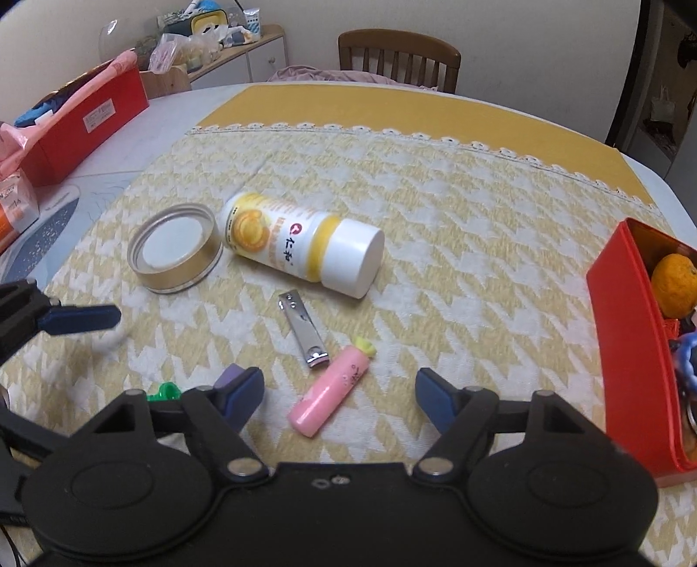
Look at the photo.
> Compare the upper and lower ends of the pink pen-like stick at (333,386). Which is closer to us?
The lower end
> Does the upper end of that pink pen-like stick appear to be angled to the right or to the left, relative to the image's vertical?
To the right
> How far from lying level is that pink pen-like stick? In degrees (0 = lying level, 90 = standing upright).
0 degrees
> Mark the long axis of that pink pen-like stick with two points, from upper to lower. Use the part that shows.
(369,341) and (296,430)
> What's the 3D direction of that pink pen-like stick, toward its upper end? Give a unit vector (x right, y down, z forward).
x=0.59, y=-0.65, z=0.48
